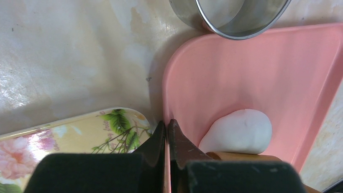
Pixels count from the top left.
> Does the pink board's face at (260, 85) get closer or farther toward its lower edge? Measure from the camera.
farther
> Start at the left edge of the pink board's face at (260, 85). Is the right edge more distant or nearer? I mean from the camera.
more distant
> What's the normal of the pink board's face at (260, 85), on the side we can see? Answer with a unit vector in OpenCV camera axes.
x=0.39, y=0.40, z=-0.83
